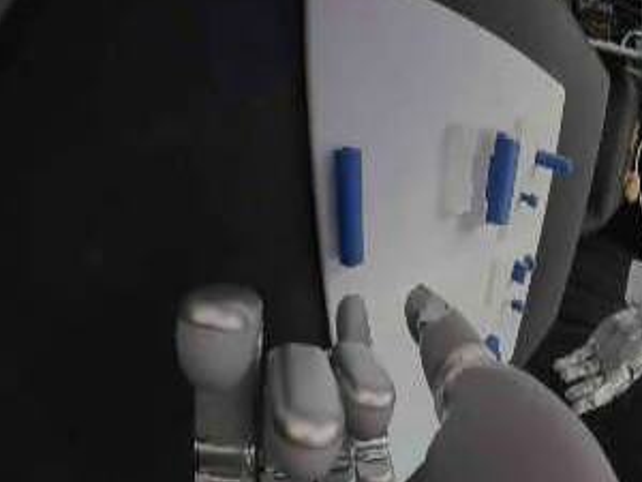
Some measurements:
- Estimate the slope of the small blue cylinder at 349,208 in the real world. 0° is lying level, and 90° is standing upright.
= 1 degree
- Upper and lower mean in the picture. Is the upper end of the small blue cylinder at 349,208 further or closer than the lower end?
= Closer
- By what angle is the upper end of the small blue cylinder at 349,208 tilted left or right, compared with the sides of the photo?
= Left by 3 degrees
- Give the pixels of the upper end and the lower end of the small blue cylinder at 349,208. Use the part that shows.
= 346,148 and 352,266
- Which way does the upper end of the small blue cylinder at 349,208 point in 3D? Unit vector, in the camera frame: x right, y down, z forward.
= (-0.12, -0.94, -0.31)
